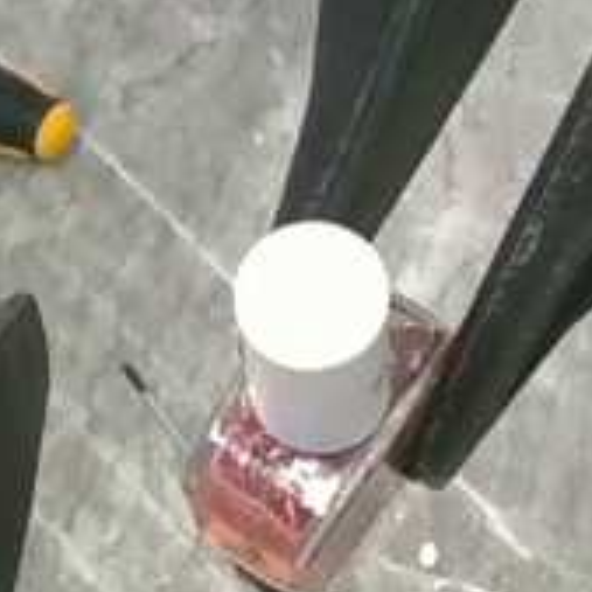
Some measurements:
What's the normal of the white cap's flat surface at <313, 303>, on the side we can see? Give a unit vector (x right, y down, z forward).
x=-0.04, y=-0.30, z=-0.95
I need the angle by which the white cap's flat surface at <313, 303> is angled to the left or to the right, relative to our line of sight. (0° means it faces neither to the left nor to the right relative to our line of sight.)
left by 2°
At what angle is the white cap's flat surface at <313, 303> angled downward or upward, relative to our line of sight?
up by 17°
